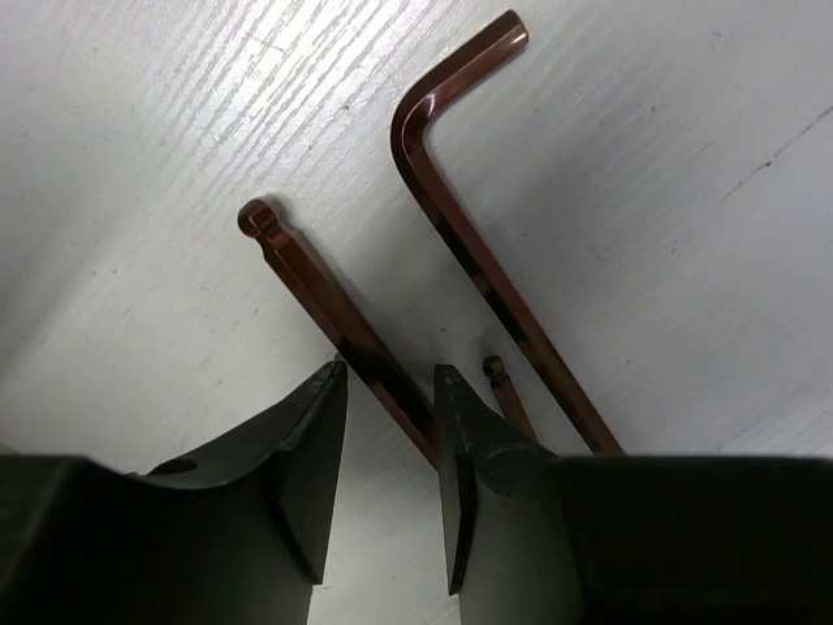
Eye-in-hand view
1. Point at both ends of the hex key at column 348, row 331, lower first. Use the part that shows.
column 448, row 455 and column 246, row 204
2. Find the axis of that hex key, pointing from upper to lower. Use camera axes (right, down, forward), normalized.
(0.56, 0.76, 0.34)
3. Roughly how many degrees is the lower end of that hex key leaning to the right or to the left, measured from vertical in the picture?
39 degrees right
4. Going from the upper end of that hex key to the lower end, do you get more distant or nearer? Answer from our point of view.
more distant
